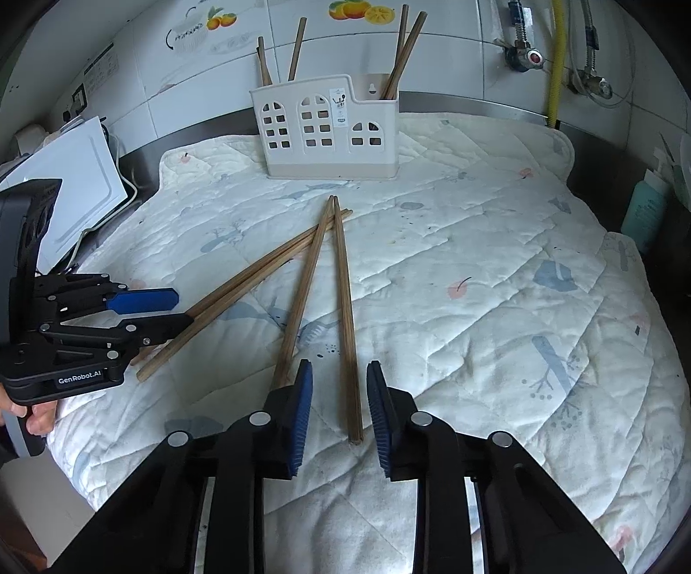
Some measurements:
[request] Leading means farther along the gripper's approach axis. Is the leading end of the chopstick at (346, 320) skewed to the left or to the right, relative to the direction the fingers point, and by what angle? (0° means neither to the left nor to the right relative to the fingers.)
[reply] 2° left
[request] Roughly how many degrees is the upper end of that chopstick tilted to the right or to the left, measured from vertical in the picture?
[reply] 4° left
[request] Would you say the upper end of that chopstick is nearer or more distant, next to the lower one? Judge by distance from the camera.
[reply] more distant
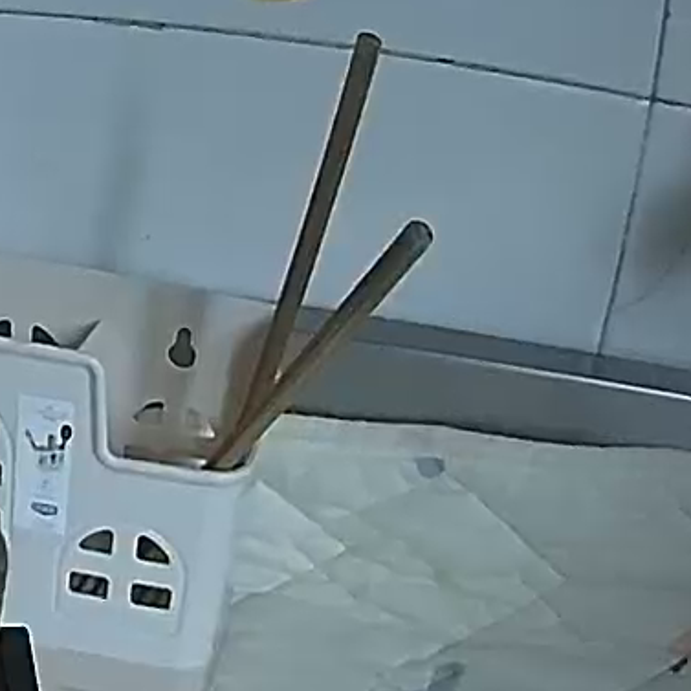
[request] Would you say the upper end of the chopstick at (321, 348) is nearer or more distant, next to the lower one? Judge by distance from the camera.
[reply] nearer
